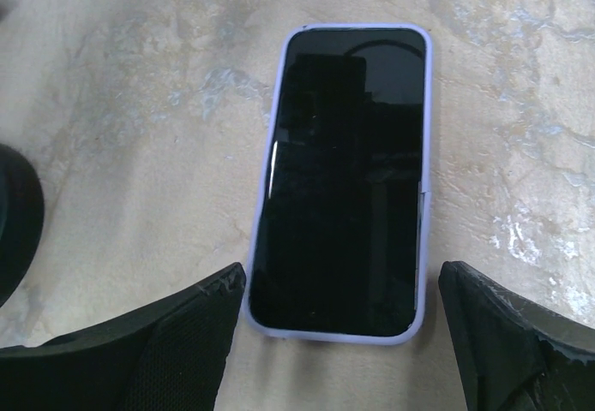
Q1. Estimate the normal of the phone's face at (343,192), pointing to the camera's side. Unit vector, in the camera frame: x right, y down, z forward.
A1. (-0.30, -0.28, -0.91)

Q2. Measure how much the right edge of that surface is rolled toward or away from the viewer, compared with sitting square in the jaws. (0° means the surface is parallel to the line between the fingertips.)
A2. Toward by 7 degrees.

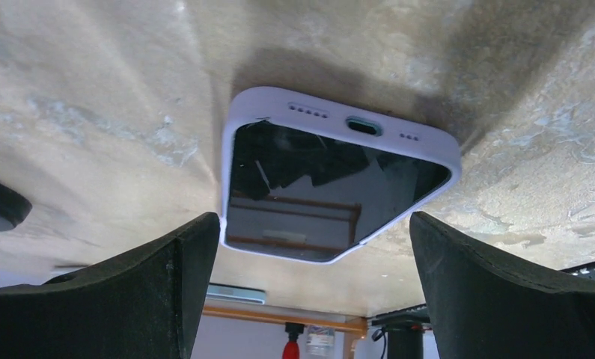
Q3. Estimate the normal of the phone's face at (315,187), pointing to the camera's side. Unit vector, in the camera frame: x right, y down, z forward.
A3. (-0.12, 0.88, -0.45)

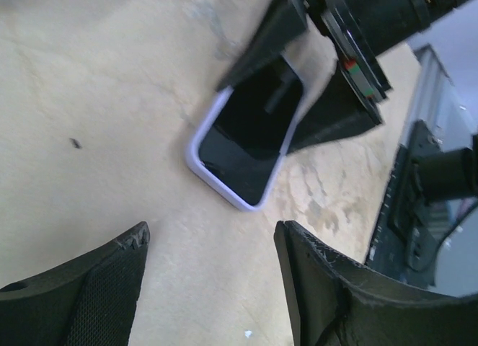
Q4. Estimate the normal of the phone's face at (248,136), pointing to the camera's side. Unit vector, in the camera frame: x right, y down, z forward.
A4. (0.56, -0.21, -0.80)

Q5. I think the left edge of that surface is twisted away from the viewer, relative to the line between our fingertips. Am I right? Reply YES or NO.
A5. NO

